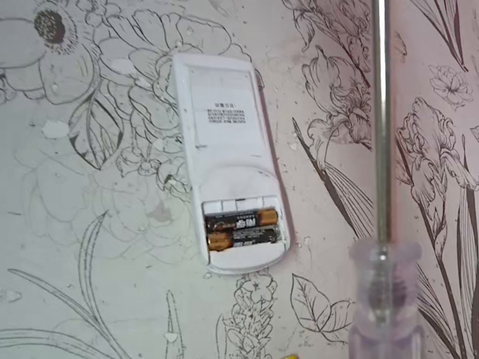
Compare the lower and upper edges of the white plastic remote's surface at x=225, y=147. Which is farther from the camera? upper
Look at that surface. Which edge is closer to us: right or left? left
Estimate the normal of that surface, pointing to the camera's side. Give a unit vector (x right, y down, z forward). [0.23, -0.38, -0.90]
